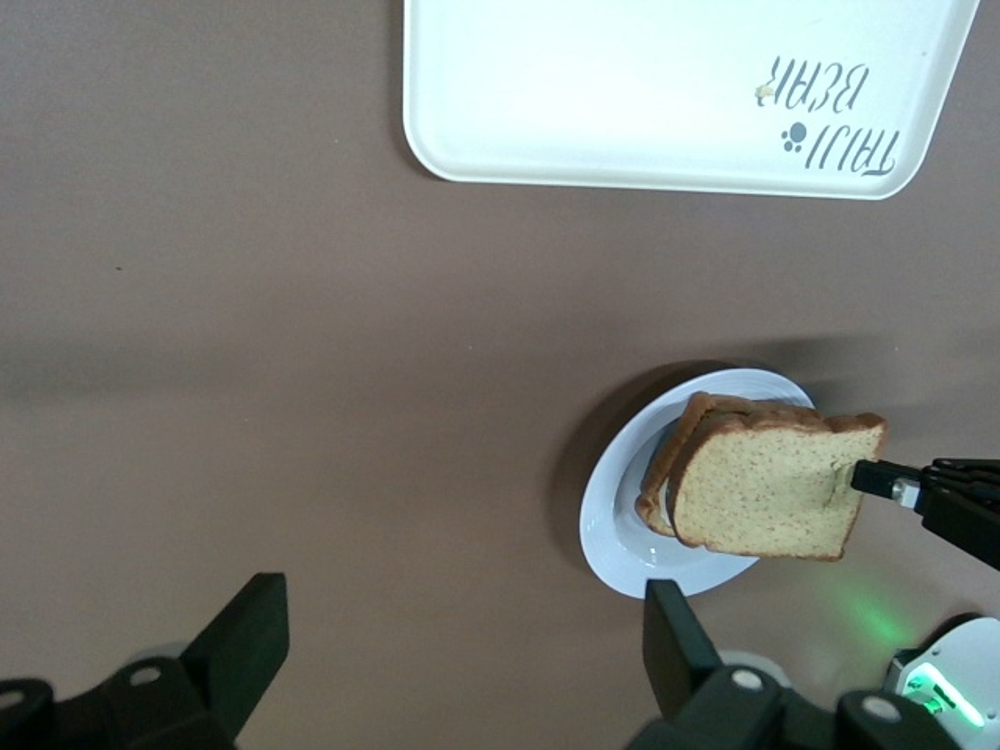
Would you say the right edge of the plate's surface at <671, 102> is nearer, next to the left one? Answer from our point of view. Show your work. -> Normal (right, down, forward): (0.28, 0.39, -0.88)
Result: no
